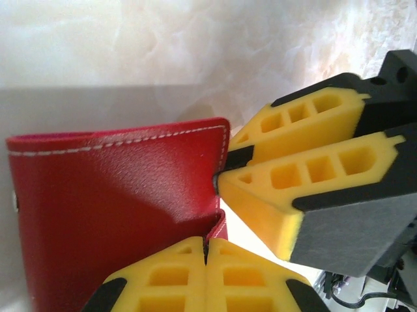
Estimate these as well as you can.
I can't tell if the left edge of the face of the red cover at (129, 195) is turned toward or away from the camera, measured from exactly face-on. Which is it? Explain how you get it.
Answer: Normal (right, down, forward): x=0.68, y=0.24, z=-0.69
Result: toward the camera
